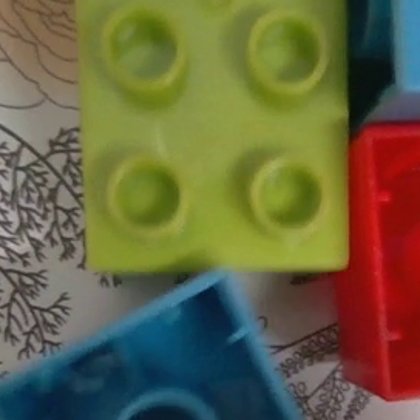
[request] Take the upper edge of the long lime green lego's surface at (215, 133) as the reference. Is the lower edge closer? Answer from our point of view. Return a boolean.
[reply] True
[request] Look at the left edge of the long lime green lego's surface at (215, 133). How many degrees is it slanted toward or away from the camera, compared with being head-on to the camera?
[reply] 0 degrees
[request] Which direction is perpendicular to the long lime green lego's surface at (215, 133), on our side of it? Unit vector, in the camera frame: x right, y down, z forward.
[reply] x=-0.01, y=-0.17, z=-0.99
